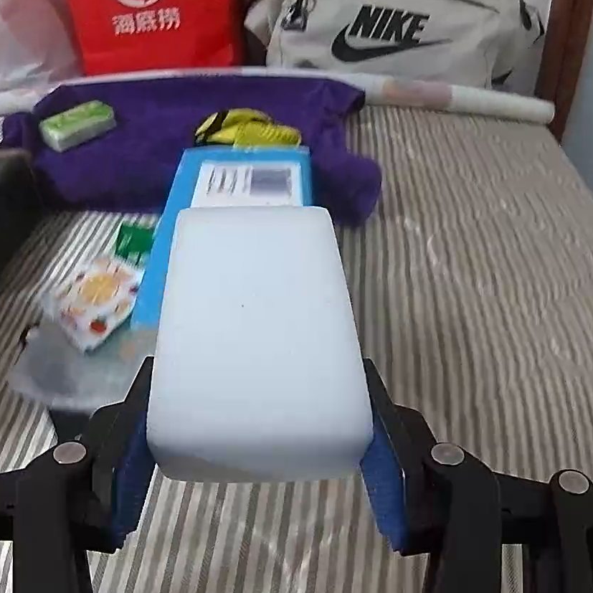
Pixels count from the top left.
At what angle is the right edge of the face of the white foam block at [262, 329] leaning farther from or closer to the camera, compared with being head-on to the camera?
Farther by 2°

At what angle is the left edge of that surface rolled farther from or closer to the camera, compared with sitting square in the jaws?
Closer by 1°

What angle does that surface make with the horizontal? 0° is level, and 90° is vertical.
4°

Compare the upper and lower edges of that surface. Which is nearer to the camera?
Lower

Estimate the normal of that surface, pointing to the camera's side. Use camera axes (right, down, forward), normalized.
[0.09, -0.63, -0.77]

